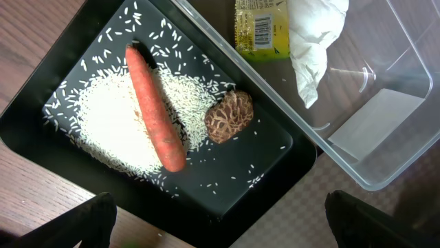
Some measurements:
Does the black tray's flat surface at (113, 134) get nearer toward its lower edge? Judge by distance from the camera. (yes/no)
no
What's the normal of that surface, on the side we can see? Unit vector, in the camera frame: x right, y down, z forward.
[0.18, 0.34, -0.92]
